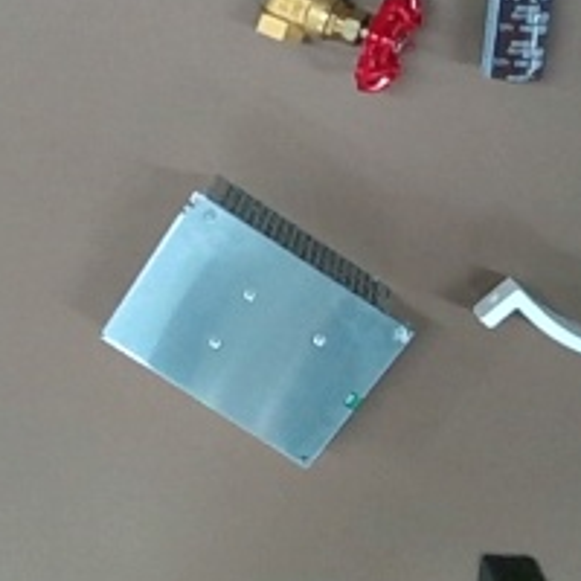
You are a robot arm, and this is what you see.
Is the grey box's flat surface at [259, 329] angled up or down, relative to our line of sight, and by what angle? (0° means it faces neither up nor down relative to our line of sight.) down by 24 deg
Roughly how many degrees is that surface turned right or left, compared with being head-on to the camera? left by 8 deg
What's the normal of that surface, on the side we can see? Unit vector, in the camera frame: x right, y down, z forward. [-0.10, 0.38, -0.92]
